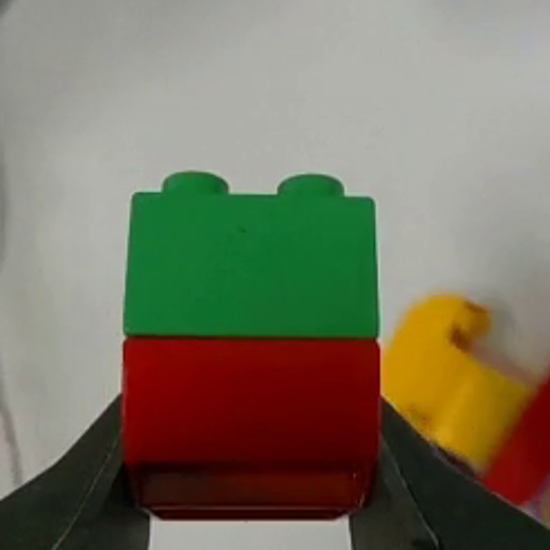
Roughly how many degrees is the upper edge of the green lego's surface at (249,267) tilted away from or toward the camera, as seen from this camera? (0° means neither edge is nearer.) away by 18 deg
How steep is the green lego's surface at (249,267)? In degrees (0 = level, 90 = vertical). 44 deg
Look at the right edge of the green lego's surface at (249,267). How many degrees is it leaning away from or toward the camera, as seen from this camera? away by 4 deg
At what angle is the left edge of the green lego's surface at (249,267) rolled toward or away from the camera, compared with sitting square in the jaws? toward by 4 deg
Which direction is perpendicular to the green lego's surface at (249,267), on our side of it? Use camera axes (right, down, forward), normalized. (0.09, -0.31, -0.95)
